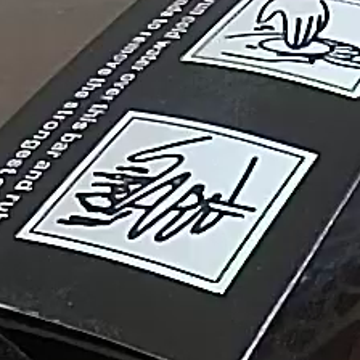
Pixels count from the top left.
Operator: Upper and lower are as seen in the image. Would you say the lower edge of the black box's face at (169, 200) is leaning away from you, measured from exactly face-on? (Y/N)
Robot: N
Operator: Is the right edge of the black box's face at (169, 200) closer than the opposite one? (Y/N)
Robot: Y
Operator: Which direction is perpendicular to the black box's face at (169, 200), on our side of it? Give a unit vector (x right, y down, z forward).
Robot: (-0.08, -0.79, -0.61)
